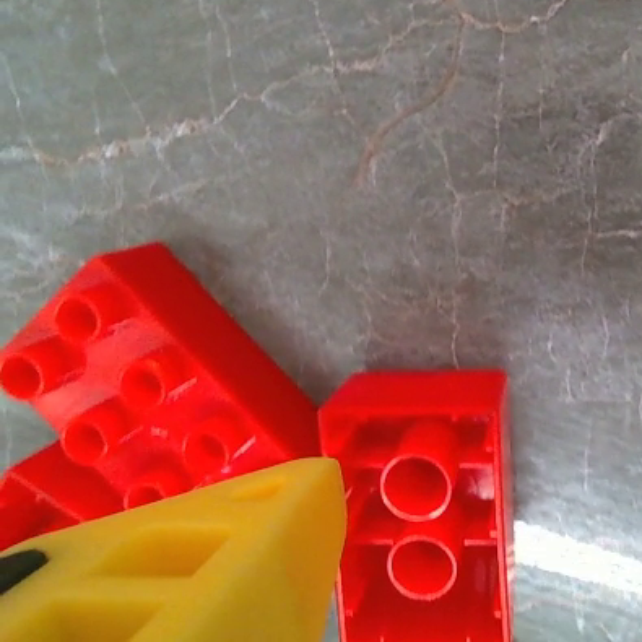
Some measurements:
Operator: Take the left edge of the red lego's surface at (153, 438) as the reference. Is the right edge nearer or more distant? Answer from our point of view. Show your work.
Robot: Normal (right, down, forward): [-0.35, 0.22, -0.91]
Result: Nearer
